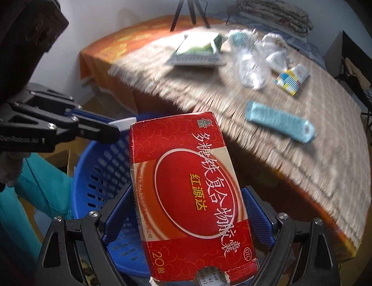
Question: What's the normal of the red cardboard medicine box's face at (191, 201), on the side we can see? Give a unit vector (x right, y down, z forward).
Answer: [0.00, -0.47, -0.88]

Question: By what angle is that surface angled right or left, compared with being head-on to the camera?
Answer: Right by 2 degrees

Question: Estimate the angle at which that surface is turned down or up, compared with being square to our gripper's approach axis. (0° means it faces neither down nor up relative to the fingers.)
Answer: Up by 42 degrees

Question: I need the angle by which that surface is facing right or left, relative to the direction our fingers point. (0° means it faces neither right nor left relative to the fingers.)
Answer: Right by 1 degree

